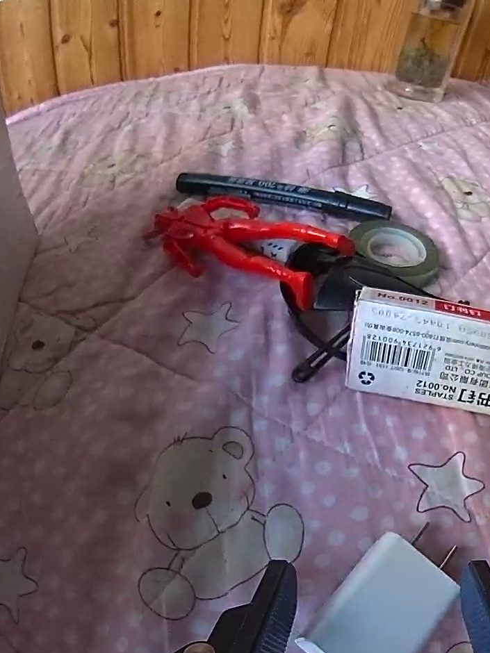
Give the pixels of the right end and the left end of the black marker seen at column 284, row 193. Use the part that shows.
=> column 391, row 216 and column 176, row 181
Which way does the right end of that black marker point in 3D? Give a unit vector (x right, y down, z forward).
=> [0.92, 0.23, -0.32]
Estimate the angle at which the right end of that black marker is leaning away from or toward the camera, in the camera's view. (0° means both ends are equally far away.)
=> Toward the camera by 19 degrees.
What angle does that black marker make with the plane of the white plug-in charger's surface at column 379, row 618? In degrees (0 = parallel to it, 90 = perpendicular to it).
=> 1 degree.
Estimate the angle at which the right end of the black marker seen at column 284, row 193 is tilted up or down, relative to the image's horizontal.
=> Down by 9 degrees.
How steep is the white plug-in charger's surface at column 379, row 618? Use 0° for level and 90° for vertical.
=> 1 degree.
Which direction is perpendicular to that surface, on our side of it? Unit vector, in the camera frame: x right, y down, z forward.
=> [-0.08, -0.66, -0.75]
